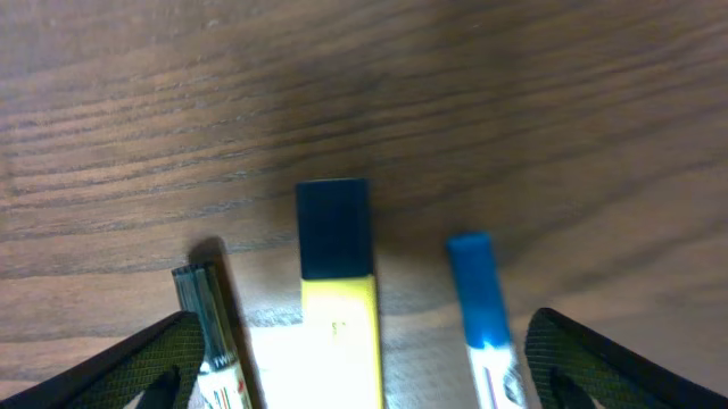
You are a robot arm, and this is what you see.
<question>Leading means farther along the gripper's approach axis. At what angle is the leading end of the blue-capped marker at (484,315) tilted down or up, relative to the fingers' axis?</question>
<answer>62° up</answer>
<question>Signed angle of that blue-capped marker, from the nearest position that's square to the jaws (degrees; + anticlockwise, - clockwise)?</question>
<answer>14</answer>
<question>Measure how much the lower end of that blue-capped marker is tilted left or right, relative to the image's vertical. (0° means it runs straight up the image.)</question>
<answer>13° right</answer>
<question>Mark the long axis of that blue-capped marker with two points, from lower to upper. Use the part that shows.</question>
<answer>(505,408) and (466,234)</answer>
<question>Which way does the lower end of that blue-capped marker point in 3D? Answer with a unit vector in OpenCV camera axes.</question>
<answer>[0.21, 0.98, -0.05]</answer>
